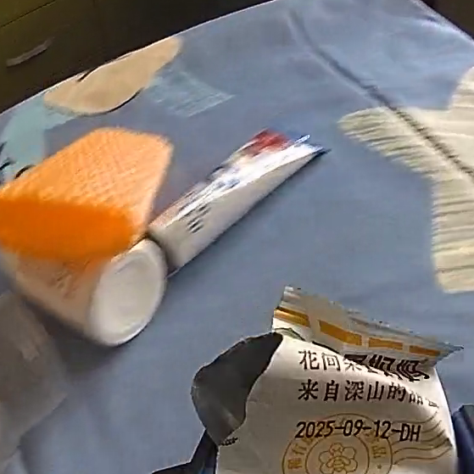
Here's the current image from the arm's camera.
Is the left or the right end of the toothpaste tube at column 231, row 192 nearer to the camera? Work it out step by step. Ends: right column 305, row 130; left column 158, row 257
Axis, left to right (right, down, forward): (0.59, -0.57, 0.57)
Result: left
